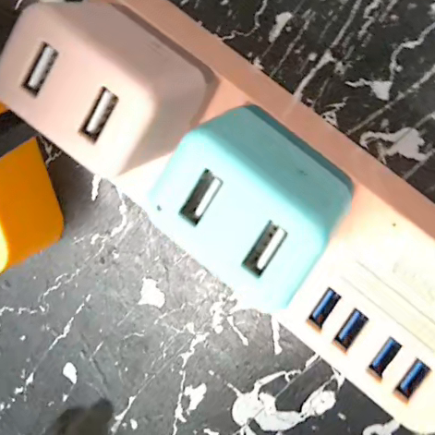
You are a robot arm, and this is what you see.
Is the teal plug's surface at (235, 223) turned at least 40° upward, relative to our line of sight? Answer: No.
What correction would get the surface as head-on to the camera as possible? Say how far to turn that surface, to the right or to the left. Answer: Turn it right by 19°.
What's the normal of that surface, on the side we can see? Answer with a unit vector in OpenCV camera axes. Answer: [-0.33, 0.32, -0.89]
